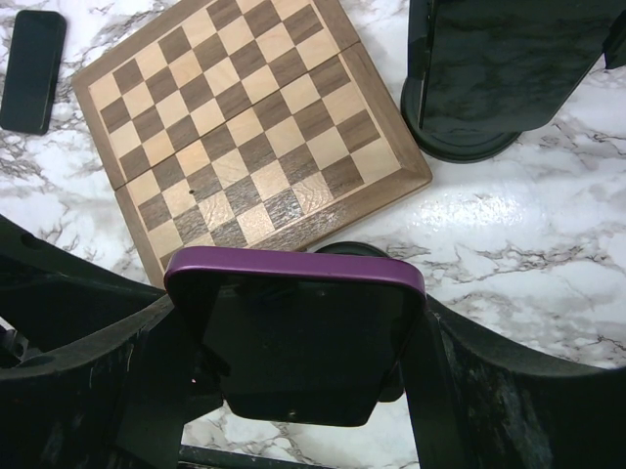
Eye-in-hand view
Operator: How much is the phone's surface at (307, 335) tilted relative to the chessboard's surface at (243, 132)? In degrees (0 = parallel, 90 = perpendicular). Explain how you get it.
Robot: Normal (right, down, forward): x=-0.06, y=0.74, z=-0.67
Other normal: x=-0.24, y=-0.05, z=-0.97
Result: 51°
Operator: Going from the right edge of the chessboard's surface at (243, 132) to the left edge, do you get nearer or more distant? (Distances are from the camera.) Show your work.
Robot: Normal (right, down, forward): x=-0.24, y=-0.05, z=-0.97
Result: More distant
